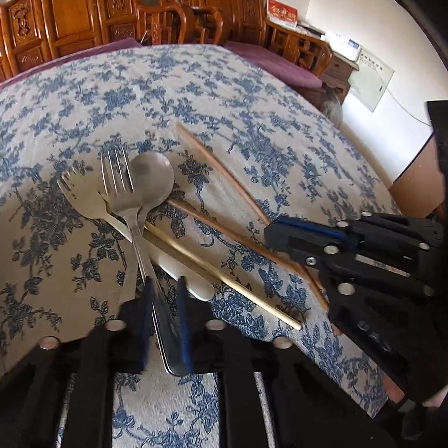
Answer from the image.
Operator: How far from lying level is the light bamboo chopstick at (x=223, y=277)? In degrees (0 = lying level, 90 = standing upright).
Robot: 0°.
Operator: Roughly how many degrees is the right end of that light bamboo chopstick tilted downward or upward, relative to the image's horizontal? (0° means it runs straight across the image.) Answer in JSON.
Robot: {"direction": "down", "degrees": 34}
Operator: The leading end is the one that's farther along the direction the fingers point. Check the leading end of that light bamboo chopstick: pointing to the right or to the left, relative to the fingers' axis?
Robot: Left.
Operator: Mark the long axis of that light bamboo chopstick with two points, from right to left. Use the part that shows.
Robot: (x=300, y=328) and (x=145, y=224)
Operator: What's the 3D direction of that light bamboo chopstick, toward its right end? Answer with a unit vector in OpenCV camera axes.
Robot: [0.84, 0.54, -0.04]
